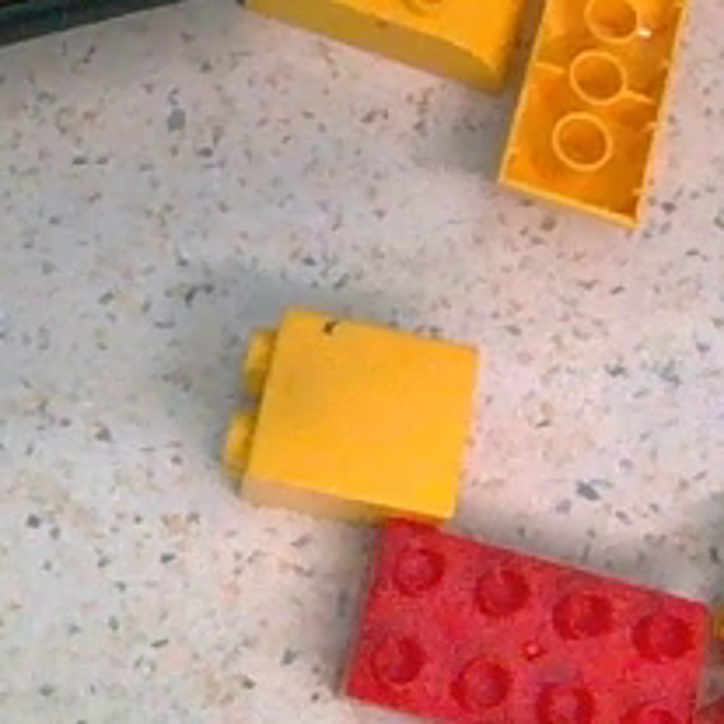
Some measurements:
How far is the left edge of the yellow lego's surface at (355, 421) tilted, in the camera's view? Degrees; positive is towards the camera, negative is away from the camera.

6

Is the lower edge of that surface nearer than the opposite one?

yes

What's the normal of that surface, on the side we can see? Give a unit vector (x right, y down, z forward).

x=0.10, y=-0.20, z=-0.97

